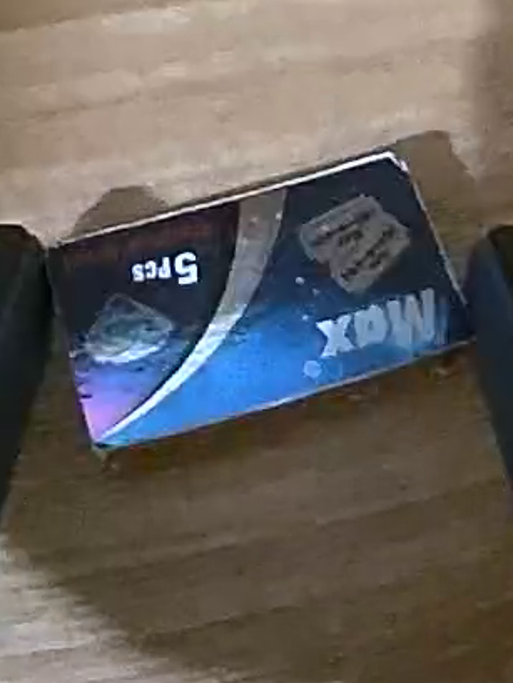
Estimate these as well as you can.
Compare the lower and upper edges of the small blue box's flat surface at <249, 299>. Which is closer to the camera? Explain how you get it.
Normal (right, down, forward): (0.03, -0.17, -0.99)
Result: lower
